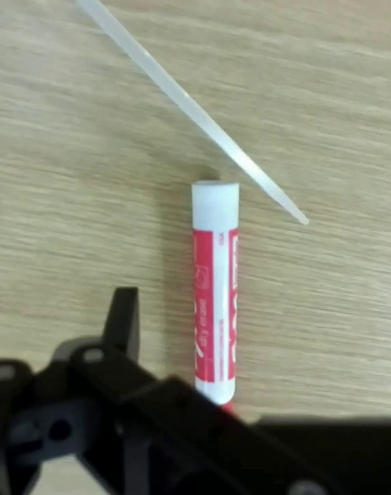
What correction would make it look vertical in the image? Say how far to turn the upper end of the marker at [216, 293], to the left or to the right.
Turn it left by 1°
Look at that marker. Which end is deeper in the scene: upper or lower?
Lower
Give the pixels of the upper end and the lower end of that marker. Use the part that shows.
[217, 180] and [214, 410]
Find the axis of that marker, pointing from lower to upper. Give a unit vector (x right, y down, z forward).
x=0.00, y=-0.97, z=-0.23
